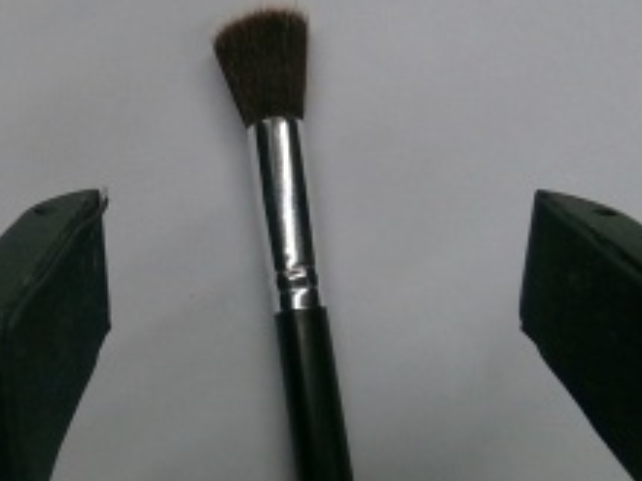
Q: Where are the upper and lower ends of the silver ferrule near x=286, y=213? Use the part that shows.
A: x=271, y=117 and x=300, y=309
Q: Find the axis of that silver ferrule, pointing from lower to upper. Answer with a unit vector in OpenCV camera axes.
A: [-0.15, -0.96, 0.22]
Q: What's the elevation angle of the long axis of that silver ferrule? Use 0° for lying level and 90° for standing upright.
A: 1°
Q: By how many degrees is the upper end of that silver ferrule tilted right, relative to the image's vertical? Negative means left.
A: -8
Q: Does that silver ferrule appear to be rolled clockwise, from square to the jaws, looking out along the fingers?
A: No
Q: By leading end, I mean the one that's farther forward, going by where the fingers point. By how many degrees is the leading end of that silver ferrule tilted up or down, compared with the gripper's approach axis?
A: 55° up
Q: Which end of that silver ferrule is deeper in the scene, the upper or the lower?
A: The upper end
